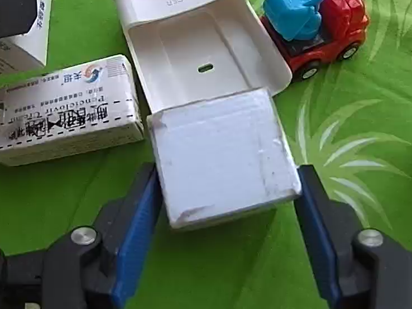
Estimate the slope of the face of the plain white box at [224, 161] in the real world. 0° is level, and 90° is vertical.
1 degree
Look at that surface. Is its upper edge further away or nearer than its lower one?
further away
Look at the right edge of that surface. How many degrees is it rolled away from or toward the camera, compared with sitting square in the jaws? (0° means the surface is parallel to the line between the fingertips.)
1 degree away from the camera
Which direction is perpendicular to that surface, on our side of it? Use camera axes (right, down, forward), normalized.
(-0.04, -0.25, -0.97)
